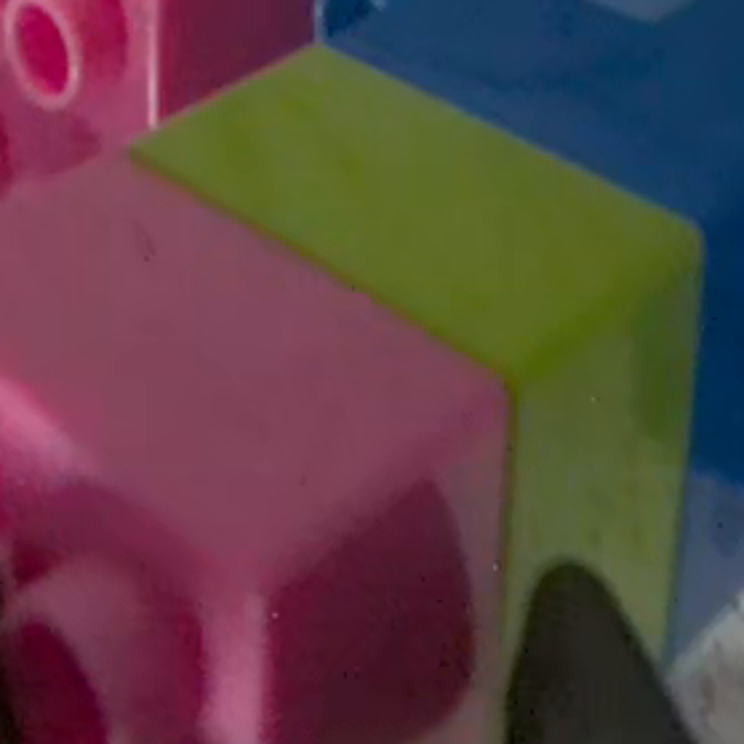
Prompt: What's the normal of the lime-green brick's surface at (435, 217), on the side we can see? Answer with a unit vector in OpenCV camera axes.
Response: x=0.05, y=-0.80, z=-0.60

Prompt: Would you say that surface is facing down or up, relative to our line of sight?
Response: Up.

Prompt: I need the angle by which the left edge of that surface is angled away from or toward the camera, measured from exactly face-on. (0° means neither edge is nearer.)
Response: Toward the camera by 7°.

